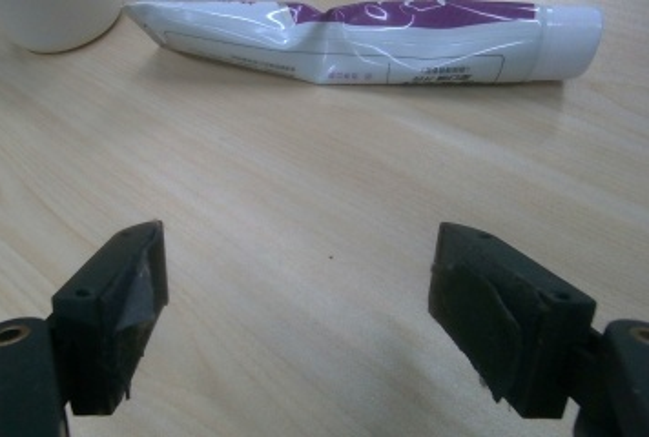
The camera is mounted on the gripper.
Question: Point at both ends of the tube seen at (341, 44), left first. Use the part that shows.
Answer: (127, 36) and (594, 55)

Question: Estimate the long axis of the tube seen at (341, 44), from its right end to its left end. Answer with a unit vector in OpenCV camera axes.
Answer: [-0.99, -0.13, 0.04]

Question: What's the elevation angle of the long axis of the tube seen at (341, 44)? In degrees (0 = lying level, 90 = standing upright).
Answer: 1 degree

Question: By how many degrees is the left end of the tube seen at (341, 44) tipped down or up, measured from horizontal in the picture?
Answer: Up by 2 degrees

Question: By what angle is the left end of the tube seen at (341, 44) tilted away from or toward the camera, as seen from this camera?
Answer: Away from the camera by 4 degrees

